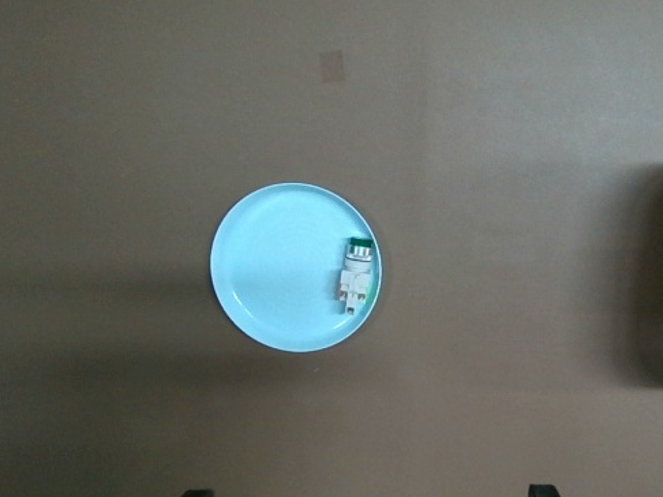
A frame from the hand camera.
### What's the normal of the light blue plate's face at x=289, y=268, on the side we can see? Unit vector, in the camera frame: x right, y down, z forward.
x=-0.13, y=0.13, z=-0.98

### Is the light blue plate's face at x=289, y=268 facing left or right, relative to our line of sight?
Left

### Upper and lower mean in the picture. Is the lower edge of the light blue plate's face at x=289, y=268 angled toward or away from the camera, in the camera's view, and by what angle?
10 degrees away

